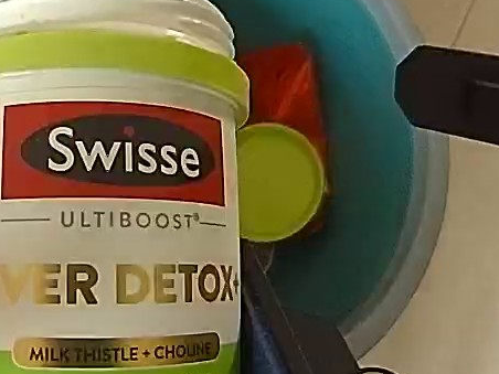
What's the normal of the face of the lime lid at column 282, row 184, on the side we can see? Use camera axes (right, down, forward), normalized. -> [0.21, 0.01, -0.98]
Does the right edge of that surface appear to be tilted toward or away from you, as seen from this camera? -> away
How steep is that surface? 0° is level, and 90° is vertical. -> 19°
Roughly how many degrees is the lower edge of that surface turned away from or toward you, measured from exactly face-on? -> 0°
